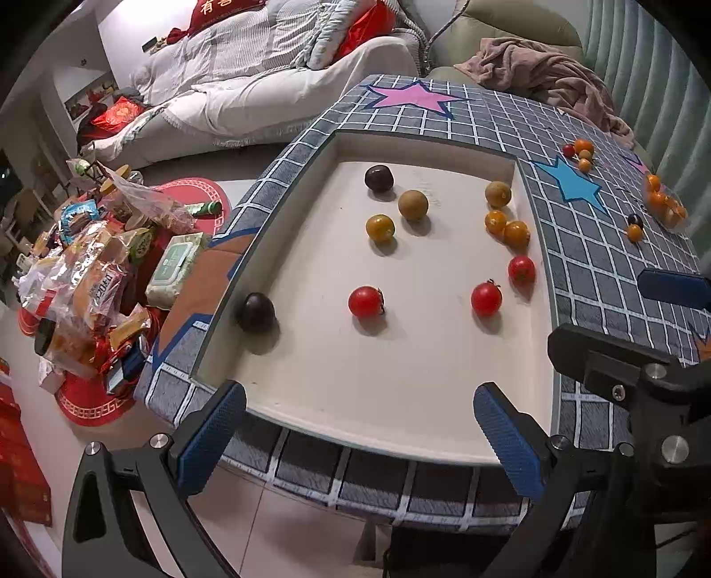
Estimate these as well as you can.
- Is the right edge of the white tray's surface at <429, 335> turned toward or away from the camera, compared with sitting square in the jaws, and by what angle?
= toward by 5 deg
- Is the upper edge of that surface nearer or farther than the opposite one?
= farther
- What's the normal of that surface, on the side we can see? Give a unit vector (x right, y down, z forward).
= [-0.08, -0.53, -0.84]
